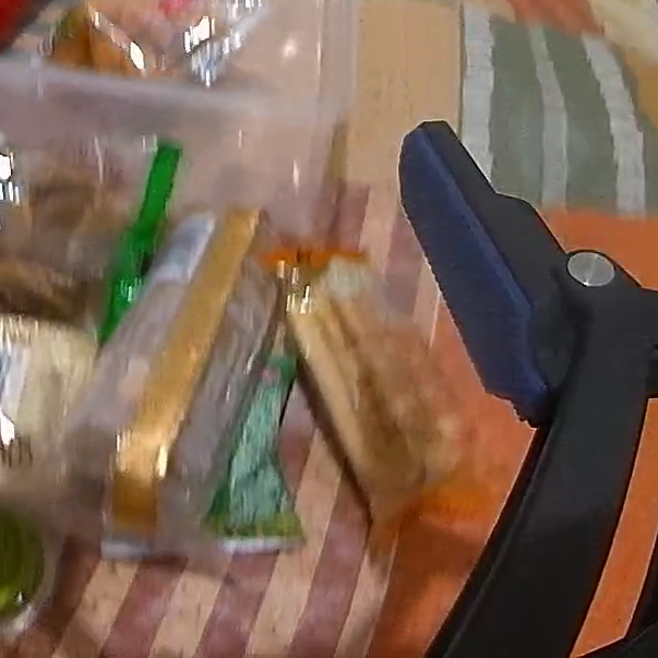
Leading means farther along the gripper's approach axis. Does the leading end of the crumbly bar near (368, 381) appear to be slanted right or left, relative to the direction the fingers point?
Left
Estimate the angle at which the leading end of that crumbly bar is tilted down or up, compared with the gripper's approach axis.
29 degrees up
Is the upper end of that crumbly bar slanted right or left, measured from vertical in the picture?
Left
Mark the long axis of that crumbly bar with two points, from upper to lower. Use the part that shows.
(307, 233) and (427, 526)
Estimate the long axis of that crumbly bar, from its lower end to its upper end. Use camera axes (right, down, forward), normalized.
(-0.36, -0.91, 0.18)
